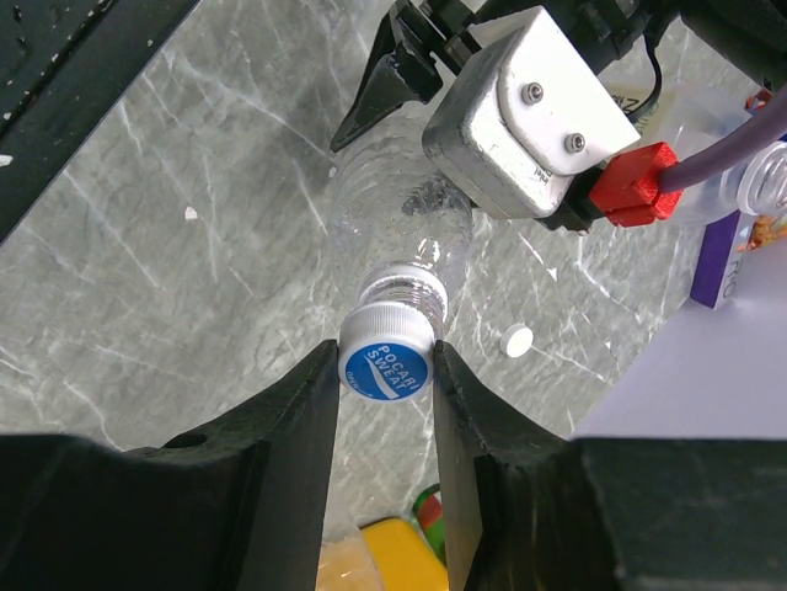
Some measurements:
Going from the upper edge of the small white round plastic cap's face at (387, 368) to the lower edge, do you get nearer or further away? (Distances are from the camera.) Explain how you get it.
Normal (right, down, forward): (-0.03, 0.58, -0.81)
Result: Further away.
